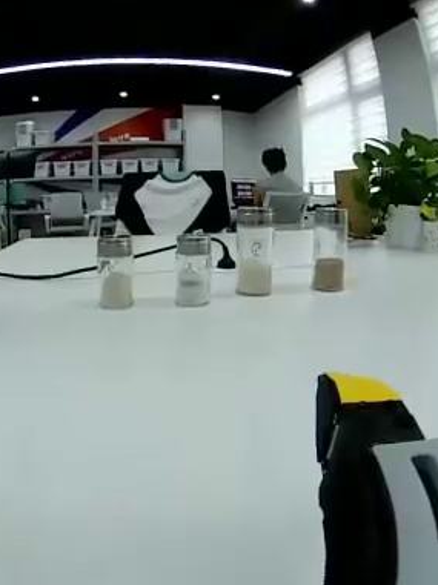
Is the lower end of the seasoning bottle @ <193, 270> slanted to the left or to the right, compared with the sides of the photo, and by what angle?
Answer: Left by 2°.
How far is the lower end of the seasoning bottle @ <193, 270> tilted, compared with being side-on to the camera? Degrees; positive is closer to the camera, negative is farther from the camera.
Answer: -11
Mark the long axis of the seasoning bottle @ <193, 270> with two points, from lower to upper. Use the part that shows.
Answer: <191, 306> and <193, 234>
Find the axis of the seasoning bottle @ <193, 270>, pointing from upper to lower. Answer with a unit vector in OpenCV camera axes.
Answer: x=-0.05, y=0.97, z=0.25
